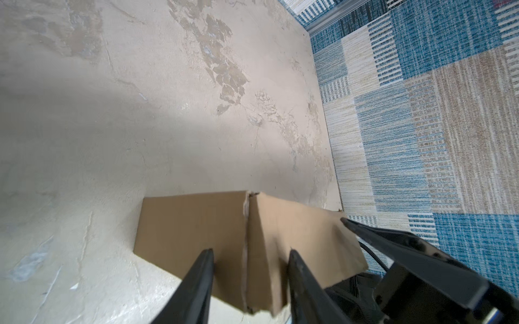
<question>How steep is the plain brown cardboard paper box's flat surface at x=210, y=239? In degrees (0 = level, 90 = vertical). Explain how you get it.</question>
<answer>Normal (right, down, forward): [-0.63, -0.19, -0.75]
Up: [0.78, -0.15, -0.61]
Result: 90°</answer>
